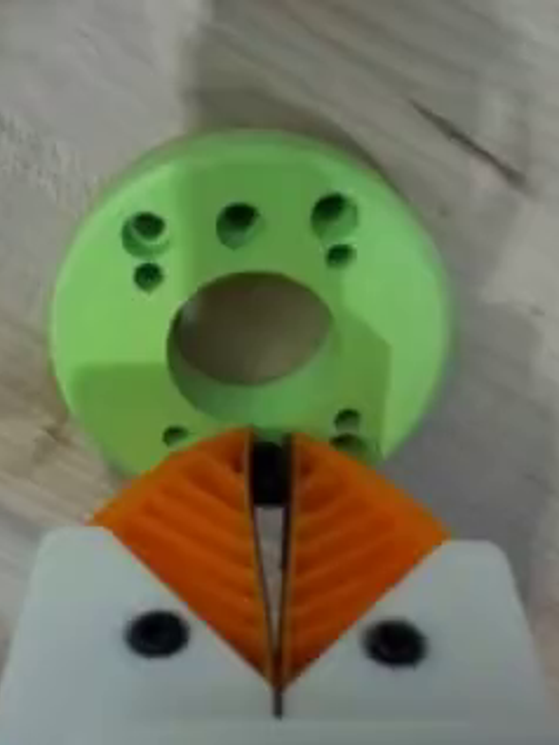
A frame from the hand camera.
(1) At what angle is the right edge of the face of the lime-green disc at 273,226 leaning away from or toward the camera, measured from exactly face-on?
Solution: Away from the camera by 3 degrees
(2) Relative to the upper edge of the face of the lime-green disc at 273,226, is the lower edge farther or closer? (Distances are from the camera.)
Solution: Farther
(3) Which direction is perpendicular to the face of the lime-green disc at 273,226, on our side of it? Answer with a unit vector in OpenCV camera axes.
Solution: x=0.06, y=0.47, z=-0.88
